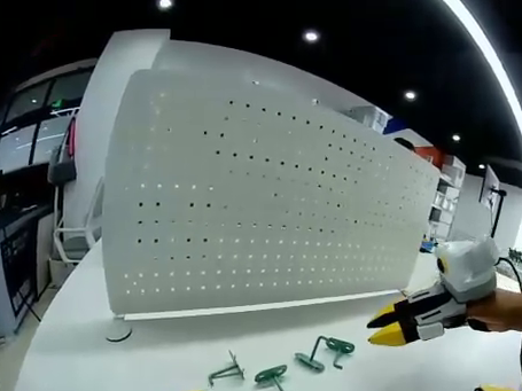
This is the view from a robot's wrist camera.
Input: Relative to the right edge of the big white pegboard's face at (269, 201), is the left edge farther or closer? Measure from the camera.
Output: Closer.
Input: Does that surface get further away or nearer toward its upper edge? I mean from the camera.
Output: Nearer.
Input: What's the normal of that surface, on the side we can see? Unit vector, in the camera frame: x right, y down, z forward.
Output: x=0.33, y=0.11, z=-0.94
